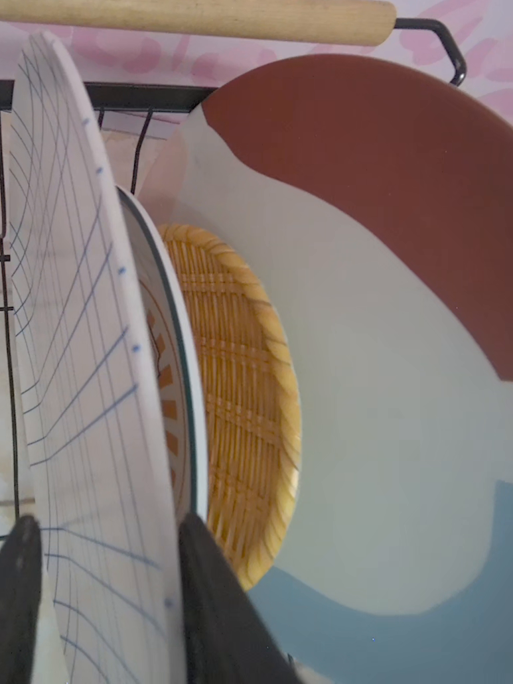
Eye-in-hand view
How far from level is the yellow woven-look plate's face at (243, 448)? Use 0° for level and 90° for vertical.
77°
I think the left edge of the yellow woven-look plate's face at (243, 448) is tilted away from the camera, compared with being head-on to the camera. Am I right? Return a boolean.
true
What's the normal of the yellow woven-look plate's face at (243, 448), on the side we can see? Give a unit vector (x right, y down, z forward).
x=-0.75, y=-0.05, z=-0.66
